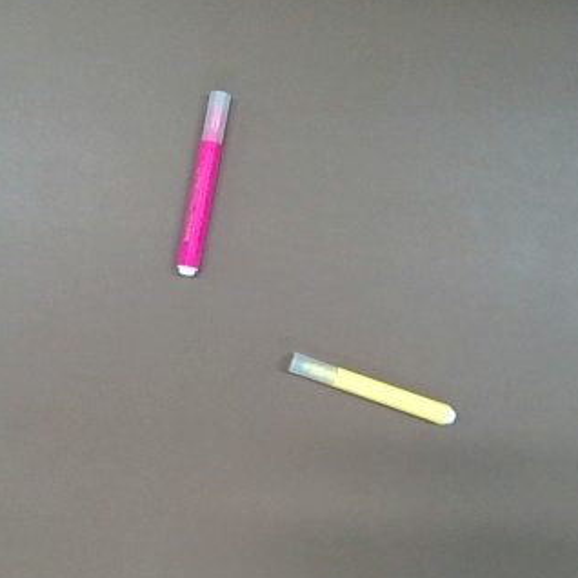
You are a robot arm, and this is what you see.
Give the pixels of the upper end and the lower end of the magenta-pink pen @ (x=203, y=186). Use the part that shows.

(x=221, y=91) and (x=187, y=276)

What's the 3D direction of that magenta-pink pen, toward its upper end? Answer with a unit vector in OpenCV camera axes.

[0.19, -0.98, 0.01]

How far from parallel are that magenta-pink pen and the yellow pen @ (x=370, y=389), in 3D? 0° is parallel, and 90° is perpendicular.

81°

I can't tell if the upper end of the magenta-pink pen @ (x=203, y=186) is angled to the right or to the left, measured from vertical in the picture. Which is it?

right

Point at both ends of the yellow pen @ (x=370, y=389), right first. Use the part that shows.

(x=455, y=418) and (x=290, y=361)

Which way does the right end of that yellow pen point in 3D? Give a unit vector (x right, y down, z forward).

[0.94, 0.33, 0.11]

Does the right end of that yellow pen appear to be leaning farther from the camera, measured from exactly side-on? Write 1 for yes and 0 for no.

1

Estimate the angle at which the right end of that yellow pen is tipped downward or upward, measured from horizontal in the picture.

down by 19°

